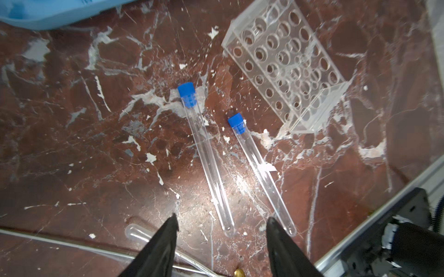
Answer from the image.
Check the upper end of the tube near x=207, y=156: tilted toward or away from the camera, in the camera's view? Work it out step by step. Ends: upper x=184, y=83; lower x=231, y=235
Axis, lower to upper (right, down, forward): (-0.30, -0.95, -0.13)
Result: Toward
